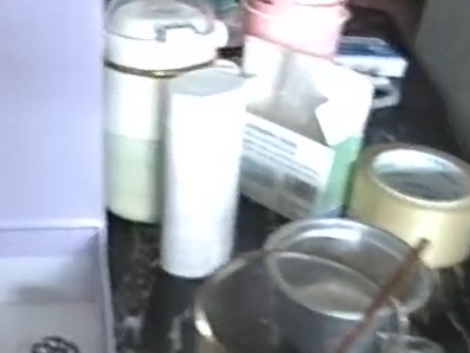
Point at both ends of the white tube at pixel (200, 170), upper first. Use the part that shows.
(209, 62) and (191, 278)

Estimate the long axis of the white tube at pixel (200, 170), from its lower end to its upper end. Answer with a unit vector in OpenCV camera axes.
x=0.10, y=-0.88, z=-0.47

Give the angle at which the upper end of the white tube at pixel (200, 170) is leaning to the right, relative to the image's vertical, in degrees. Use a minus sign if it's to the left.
5

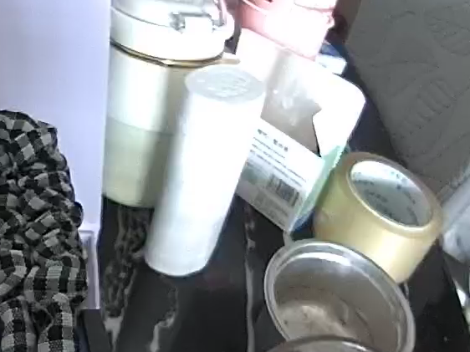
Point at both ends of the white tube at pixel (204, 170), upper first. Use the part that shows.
(232, 62) and (171, 277)

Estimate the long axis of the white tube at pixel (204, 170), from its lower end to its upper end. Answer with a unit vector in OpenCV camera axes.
x=0.27, y=-0.80, z=-0.54

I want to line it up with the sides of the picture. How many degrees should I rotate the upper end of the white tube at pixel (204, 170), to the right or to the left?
Turn it 16 deg left.

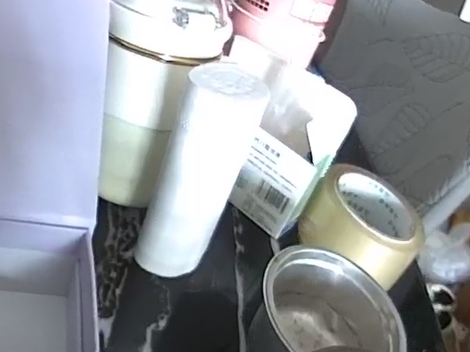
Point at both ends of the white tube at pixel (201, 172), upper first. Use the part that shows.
(237, 66) and (161, 277)

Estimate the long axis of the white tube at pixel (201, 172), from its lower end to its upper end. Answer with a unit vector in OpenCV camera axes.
x=0.34, y=-0.79, z=-0.52

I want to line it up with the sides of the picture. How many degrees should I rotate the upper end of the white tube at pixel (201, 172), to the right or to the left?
Turn it 20 deg left.

